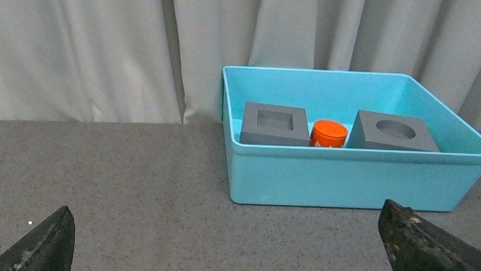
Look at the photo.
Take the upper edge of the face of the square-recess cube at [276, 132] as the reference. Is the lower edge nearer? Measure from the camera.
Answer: yes
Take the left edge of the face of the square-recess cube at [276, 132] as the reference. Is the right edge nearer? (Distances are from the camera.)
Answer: no
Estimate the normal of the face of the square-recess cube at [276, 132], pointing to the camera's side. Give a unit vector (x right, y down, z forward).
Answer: x=0.13, y=-0.85, z=-0.52
